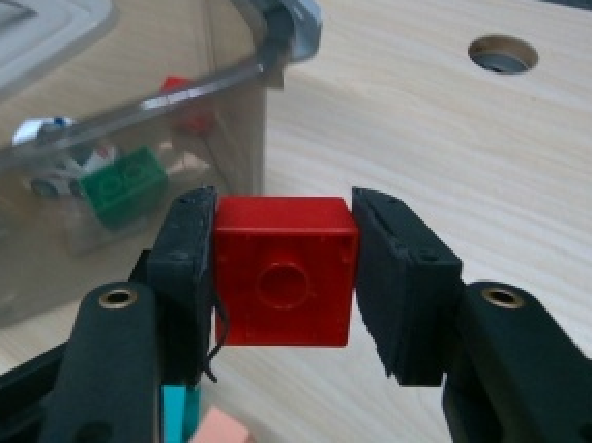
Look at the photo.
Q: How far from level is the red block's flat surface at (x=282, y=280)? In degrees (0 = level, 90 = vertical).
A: 55 deg
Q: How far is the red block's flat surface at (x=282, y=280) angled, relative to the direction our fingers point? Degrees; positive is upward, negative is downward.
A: 0
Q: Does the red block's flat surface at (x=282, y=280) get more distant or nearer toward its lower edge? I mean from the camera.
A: more distant
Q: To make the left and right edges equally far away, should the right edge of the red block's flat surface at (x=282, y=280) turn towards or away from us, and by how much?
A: turn it towards us by 2 deg
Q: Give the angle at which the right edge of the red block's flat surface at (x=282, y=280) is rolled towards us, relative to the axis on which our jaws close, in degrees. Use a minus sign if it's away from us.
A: 2
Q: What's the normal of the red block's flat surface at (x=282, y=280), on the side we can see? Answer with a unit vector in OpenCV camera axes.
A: [0.07, 0.37, -0.93]
